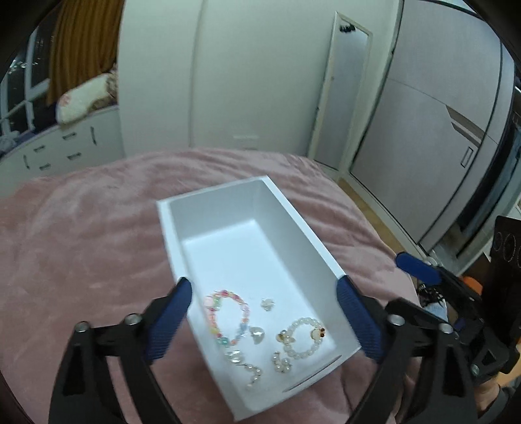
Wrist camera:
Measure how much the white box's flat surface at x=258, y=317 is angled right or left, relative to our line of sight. Right by 8 deg.
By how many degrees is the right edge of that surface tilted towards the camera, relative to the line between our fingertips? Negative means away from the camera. -8
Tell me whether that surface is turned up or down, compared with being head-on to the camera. Up.
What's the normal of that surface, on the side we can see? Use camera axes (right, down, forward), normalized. (0.14, -0.71, -0.69)
